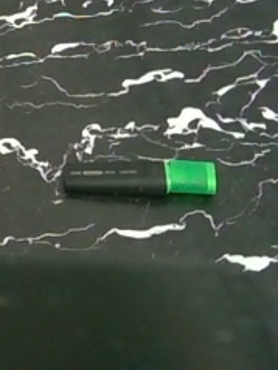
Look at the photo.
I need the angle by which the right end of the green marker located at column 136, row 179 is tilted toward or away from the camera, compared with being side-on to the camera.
2° toward the camera
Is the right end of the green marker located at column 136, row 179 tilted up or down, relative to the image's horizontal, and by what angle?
2° up
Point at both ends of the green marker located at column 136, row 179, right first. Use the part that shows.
column 216, row 176 and column 62, row 181
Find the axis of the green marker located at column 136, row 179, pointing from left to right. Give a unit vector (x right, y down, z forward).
(1.00, -0.05, -0.03)
